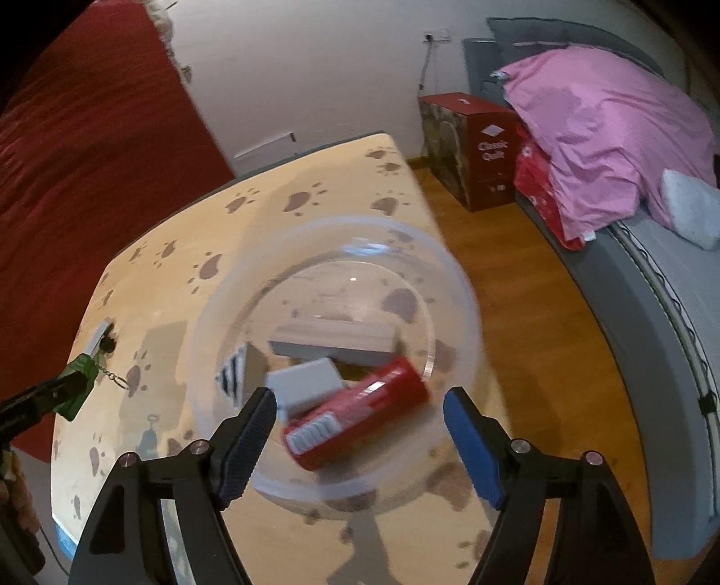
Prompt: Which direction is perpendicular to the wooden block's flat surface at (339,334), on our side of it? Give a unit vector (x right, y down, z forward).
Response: [-0.14, -0.79, -0.60]

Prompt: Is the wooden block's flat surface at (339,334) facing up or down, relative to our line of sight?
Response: up

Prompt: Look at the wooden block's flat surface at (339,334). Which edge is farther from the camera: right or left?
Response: the left edge

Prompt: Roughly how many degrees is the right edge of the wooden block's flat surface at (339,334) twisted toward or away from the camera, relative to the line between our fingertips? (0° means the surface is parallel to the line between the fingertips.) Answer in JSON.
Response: {"direction": "toward", "degrees": 8}

